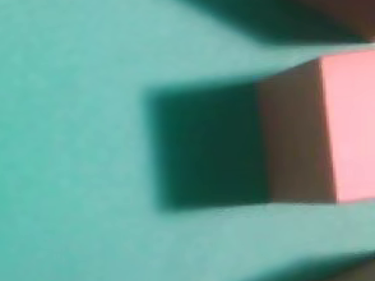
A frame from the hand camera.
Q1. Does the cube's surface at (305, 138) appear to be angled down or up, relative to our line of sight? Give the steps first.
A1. Normal (right, down, forward): x=-0.95, y=0.10, z=-0.31
Result: Down

